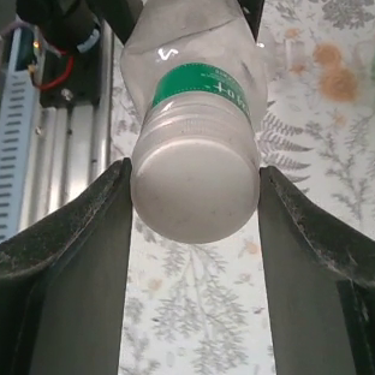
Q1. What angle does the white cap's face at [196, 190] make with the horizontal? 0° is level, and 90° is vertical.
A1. 53°

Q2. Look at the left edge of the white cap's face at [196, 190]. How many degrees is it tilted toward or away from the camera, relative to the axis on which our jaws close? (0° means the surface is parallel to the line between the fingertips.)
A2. toward by 2°

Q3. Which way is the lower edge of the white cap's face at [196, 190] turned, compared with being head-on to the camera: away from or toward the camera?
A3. away

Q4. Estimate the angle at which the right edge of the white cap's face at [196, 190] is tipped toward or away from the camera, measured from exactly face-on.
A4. away by 1°

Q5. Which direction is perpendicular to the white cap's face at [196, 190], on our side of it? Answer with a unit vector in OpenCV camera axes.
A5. x=0.00, y=0.52, z=-0.85

